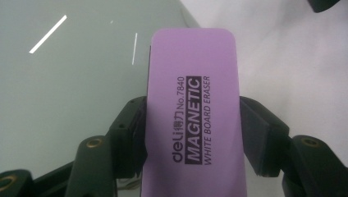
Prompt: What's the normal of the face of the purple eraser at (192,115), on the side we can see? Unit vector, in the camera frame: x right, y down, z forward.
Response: [-0.01, -0.24, -0.97]

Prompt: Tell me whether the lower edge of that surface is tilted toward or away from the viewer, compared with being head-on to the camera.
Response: toward

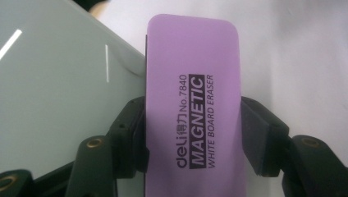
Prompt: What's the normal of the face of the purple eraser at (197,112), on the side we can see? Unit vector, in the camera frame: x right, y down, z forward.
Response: [0.16, -0.12, -0.98]

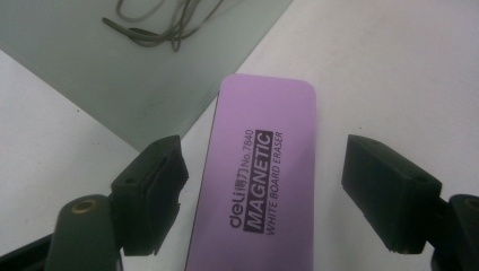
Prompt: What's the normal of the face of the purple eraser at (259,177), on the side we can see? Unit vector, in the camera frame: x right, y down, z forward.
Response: [0.02, -0.37, -0.93]

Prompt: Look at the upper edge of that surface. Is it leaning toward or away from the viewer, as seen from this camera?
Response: away

